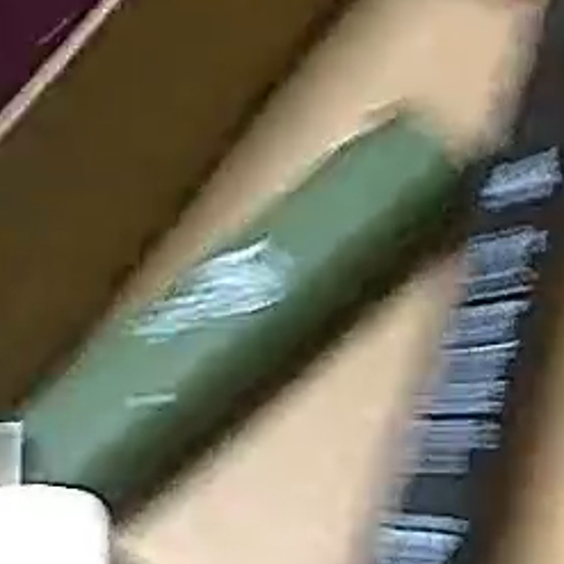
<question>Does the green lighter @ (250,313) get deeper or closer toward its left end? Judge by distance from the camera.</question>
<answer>closer</answer>
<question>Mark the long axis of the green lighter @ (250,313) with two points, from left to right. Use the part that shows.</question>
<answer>(37,494) and (460,128)</answer>
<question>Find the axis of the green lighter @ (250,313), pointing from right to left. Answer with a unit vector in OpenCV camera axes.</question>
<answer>(-0.74, 0.64, -0.22)</answer>
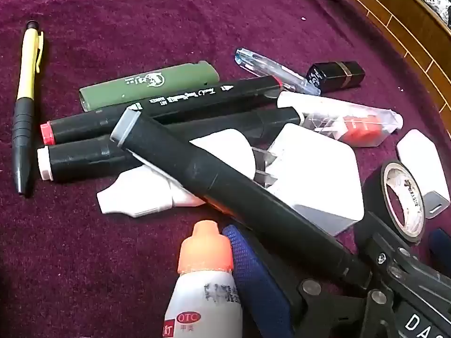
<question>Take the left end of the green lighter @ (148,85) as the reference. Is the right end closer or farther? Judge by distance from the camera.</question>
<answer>farther</answer>
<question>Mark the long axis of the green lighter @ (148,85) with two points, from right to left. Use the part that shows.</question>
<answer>(217,70) and (80,102)</answer>
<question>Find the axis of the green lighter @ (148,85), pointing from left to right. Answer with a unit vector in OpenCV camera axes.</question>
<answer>(0.79, -0.30, 0.53)</answer>
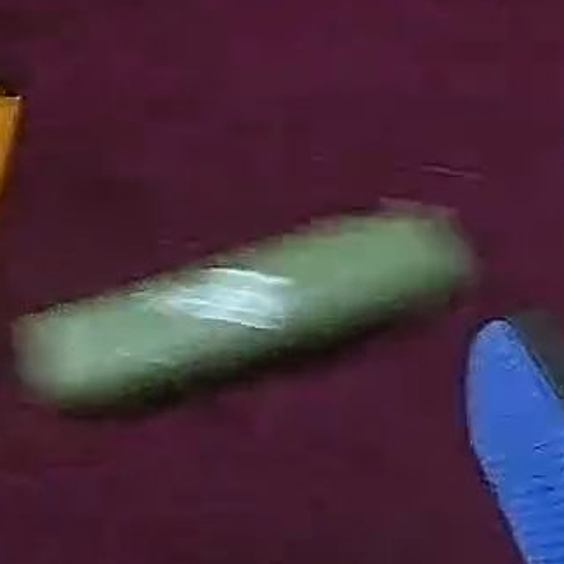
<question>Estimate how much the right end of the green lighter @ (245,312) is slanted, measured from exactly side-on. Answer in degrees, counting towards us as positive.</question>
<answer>0</answer>
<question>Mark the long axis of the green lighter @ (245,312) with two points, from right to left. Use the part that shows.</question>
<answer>(468,238) and (19,376)</answer>
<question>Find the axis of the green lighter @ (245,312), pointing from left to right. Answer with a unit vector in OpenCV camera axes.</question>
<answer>(0.95, -0.30, 0.04)</answer>
